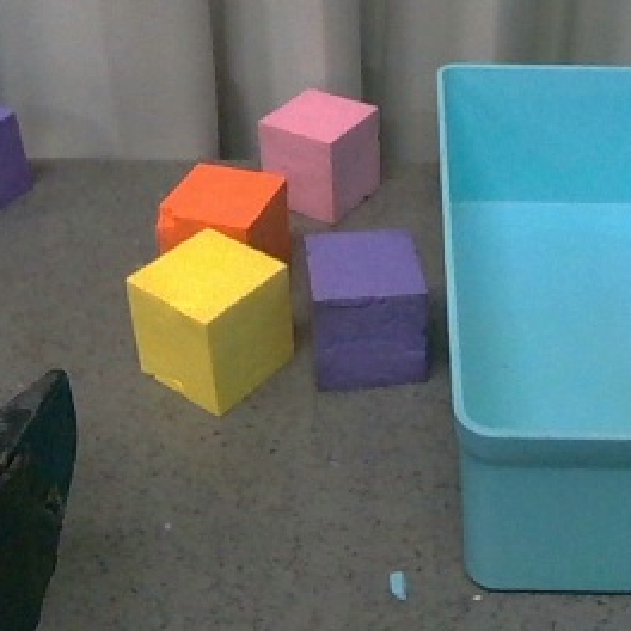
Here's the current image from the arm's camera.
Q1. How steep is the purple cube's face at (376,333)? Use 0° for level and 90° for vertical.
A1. 89°

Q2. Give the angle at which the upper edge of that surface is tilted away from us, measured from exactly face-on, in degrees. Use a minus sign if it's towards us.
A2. -39

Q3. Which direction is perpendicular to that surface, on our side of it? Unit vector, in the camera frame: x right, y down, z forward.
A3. (0.06, 0.61, -0.79)

